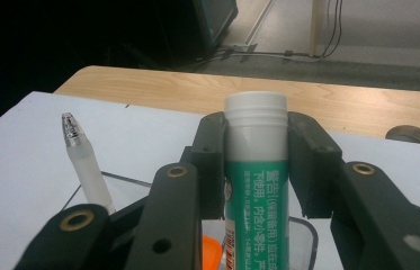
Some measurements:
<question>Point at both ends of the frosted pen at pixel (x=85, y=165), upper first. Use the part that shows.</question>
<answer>(x=65, y=113) and (x=105, y=216)</answer>
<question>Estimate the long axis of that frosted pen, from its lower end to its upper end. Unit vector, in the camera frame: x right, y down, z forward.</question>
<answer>x=-0.16, y=-0.92, z=-0.35</answer>
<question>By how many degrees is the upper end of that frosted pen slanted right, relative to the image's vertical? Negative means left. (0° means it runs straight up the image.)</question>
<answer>-21</answer>
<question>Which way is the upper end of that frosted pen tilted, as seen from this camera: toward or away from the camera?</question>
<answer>Toward.</answer>
